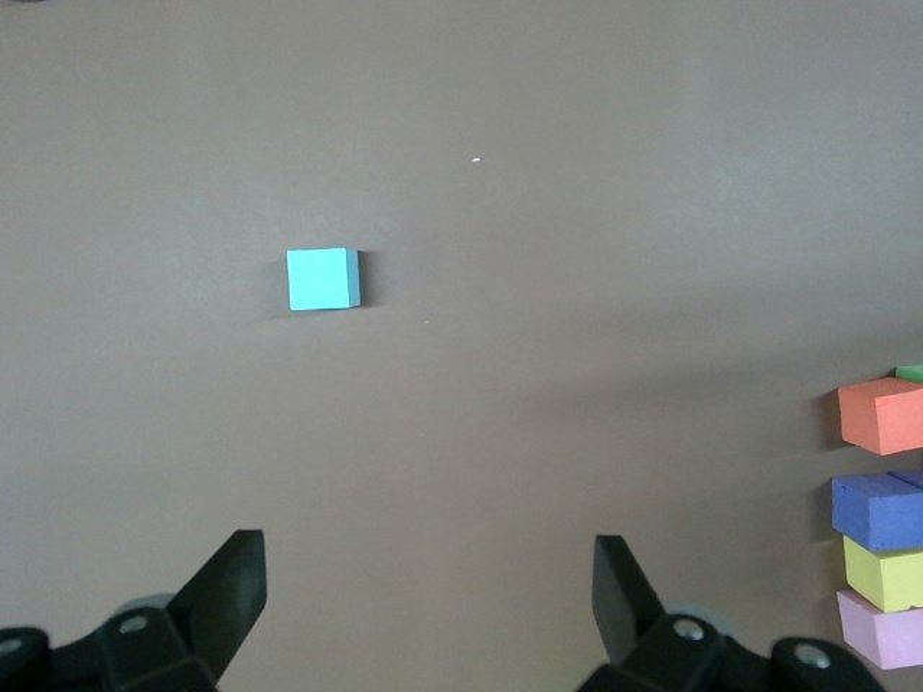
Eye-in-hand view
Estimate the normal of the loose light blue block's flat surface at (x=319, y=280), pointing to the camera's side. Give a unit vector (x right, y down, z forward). x=-0.01, y=0.11, z=-0.99
